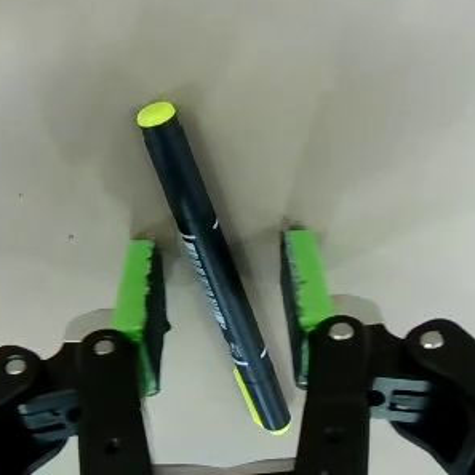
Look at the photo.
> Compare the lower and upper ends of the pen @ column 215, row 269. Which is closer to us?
the upper end
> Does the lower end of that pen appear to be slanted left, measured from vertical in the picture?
no
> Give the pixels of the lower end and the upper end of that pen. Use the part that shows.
column 279, row 434 and column 153, row 103
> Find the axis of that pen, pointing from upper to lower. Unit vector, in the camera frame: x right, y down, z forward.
(0.26, 0.77, 0.59)
